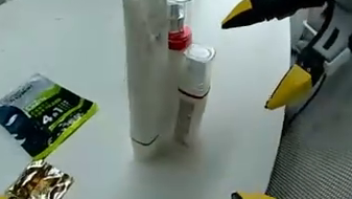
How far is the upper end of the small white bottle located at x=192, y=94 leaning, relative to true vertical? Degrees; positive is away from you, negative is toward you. 3
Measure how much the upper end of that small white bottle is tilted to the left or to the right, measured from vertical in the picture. 10° right
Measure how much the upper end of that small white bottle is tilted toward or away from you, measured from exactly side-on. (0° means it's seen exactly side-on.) 38° toward
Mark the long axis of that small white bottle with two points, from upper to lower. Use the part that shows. x=200, y=45 and x=183, y=143
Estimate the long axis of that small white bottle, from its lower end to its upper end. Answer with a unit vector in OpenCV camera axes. (0.10, -0.78, -0.62)
